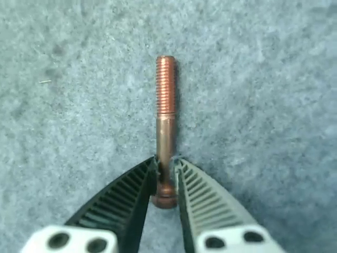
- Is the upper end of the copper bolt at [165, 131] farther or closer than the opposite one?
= Closer.
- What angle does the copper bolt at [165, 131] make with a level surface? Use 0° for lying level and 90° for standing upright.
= 6°.
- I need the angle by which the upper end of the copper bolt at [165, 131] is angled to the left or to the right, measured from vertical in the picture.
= To the right by 1°.
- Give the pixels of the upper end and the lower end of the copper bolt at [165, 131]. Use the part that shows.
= [166, 56] and [164, 208]
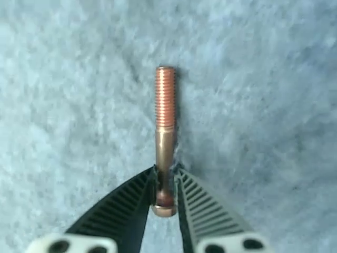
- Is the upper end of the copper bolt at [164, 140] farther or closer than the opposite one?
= Closer.
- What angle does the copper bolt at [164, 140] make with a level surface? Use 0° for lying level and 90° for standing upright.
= 11°.
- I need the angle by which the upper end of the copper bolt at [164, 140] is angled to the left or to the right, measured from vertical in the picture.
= 0°.
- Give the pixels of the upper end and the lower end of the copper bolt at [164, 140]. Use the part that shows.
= [165, 66] and [164, 216]
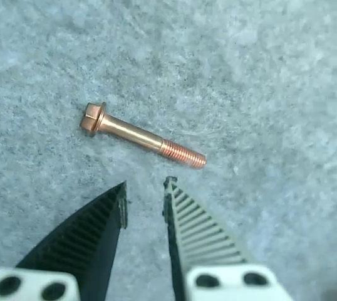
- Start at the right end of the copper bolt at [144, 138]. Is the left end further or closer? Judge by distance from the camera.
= Closer.
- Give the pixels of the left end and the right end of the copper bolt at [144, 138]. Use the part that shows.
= [84, 112] and [205, 164]
